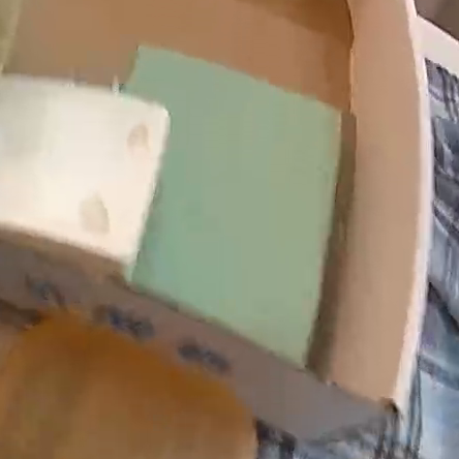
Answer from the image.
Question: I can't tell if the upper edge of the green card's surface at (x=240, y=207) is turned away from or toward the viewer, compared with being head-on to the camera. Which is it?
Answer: away from the viewer

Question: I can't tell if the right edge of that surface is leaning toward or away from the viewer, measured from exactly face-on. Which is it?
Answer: away from the viewer

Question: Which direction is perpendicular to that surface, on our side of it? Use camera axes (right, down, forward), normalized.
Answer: (0.31, -0.57, -0.76)

